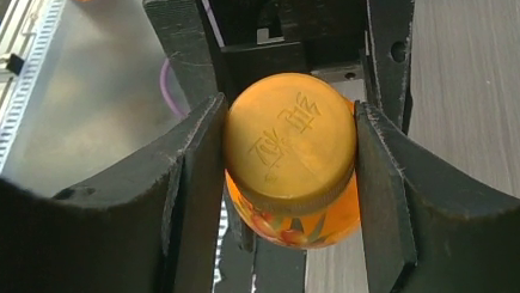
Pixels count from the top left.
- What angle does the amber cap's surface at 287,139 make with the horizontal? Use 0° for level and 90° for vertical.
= 11 degrees
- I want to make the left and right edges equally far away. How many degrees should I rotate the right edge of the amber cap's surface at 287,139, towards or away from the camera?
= turn it 6 degrees away from the camera
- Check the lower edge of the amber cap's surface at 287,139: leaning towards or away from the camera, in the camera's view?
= towards
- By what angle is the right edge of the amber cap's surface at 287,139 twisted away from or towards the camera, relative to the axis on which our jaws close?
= 4 degrees towards
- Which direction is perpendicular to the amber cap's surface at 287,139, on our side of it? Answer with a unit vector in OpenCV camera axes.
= [-0.15, -0.24, -0.96]
